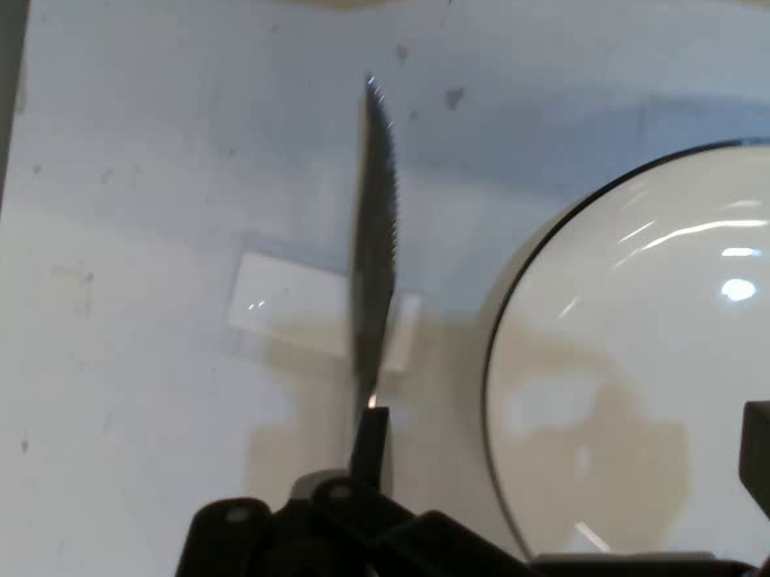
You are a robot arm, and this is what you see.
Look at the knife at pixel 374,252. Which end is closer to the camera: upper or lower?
Lower.
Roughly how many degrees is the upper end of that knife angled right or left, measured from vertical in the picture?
3 degrees right.
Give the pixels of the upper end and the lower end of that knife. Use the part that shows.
383,75 and 364,425
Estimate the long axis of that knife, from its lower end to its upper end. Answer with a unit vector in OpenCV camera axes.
(0.05, -0.98, 0.19)
